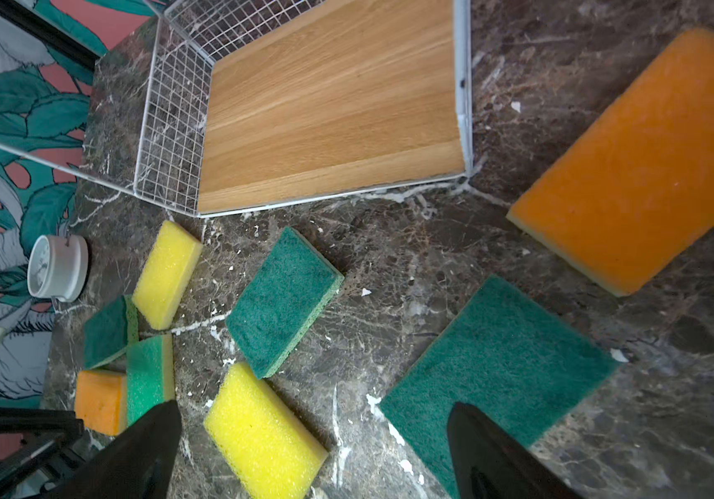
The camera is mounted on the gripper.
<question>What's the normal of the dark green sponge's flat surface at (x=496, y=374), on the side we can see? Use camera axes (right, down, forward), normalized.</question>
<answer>(-0.37, -0.17, -0.91)</answer>
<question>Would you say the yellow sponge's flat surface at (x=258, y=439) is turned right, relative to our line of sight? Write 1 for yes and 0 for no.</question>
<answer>0</answer>
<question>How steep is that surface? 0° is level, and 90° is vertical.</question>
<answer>0 deg</answer>
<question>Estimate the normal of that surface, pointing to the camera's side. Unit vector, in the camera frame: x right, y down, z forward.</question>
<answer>(-0.37, -0.17, -0.91)</answer>
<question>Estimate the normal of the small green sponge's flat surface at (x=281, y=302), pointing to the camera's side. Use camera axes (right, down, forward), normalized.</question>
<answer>(-0.37, -0.17, -0.91)</answer>
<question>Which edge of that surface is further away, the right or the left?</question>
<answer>Left</answer>
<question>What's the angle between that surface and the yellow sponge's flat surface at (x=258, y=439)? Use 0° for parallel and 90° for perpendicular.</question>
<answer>0 deg</answer>
